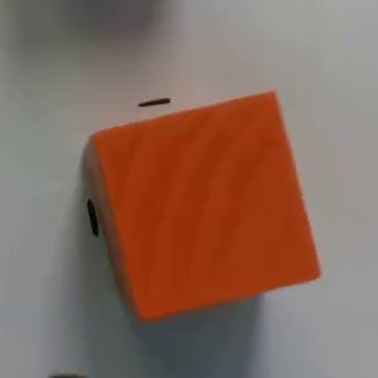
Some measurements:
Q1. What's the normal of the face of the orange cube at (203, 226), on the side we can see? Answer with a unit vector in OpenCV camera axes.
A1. [0.15, -0.12, -0.98]

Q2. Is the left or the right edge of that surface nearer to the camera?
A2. left

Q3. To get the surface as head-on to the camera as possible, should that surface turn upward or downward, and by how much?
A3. turn it down by 4°

